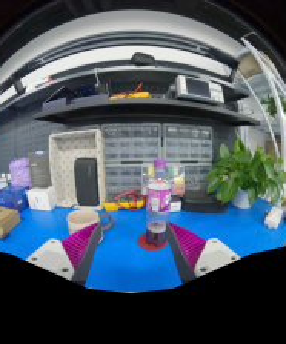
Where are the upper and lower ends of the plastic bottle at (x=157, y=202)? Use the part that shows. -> (x=160, y=160) and (x=153, y=244)
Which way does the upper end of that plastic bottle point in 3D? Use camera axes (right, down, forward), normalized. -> [0.02, -0.99, -0.17]
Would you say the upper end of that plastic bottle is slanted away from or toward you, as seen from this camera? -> Toward
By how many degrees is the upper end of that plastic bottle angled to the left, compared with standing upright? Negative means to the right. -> -1
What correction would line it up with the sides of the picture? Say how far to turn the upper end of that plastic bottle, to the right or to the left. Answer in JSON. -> {"turn": "left", "degrees": 4}
